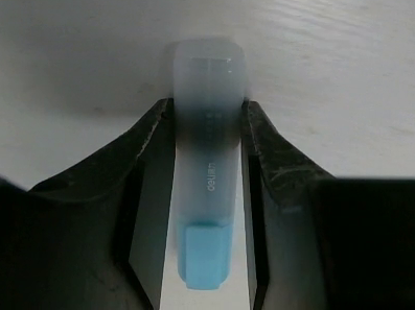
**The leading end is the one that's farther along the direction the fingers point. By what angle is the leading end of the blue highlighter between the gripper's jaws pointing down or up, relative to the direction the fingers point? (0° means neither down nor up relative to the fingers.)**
up by 60 deg

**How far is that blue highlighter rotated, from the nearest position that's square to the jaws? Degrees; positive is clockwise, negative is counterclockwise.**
4

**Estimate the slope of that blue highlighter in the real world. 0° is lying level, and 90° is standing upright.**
10 deg

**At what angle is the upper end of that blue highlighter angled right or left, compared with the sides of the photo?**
right by 3 deg

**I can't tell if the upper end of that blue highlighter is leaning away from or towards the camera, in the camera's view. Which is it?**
towards

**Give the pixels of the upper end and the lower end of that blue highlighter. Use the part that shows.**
<212, 38> and <200, 289>

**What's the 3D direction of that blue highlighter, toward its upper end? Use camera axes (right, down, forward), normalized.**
[0.04, -0.84, -0.54]

